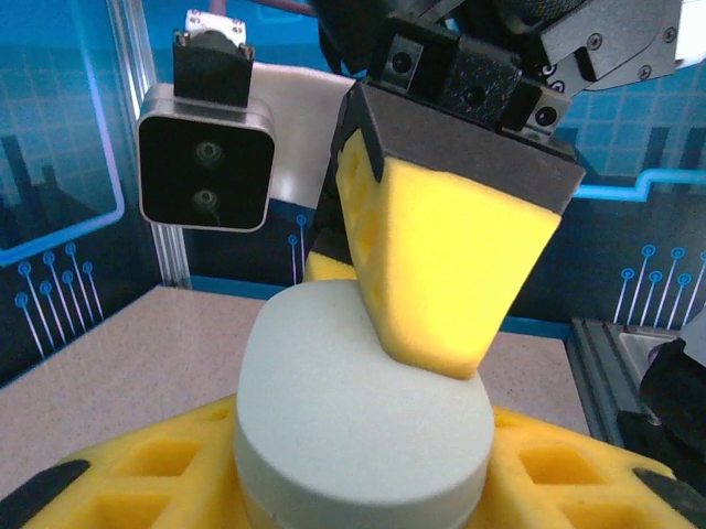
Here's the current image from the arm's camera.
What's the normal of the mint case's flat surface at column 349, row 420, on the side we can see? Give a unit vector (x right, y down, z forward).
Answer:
[0.18, -0.84, -0.52]
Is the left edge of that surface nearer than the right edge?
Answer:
Yes
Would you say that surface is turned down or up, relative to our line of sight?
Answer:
Up
